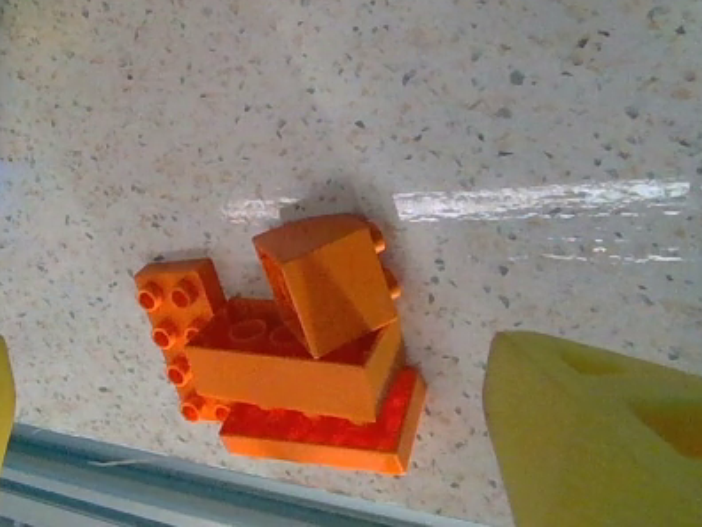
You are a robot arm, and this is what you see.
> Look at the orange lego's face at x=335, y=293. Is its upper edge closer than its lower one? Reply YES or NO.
YES
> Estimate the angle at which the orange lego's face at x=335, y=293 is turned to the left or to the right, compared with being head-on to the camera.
Right by 22°.
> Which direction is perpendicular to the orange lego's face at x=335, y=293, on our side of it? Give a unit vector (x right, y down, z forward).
(0.38, 0.26, -0.89)
